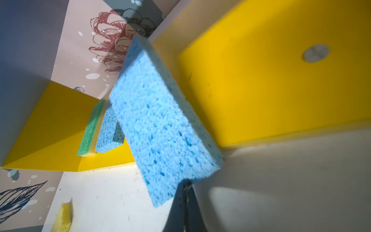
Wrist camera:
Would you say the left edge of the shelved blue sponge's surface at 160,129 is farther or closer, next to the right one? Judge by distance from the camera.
Farther.

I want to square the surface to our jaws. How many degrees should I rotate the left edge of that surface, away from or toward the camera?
Turn it toward the camera by 35°.

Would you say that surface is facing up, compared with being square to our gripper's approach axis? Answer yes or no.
Yes.

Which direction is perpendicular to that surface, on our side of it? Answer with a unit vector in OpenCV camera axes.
[-0.56, -0.02, -0.83]

